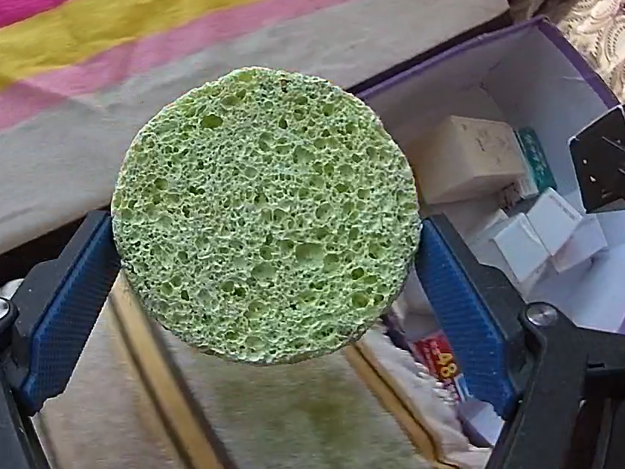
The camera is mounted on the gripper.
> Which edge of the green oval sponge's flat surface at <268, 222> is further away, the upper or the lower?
The upper edge.
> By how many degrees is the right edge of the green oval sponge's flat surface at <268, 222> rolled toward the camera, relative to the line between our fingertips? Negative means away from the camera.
-1
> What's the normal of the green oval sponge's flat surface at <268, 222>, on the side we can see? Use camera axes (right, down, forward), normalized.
x=0.13, y=-0.20, z=-0.97
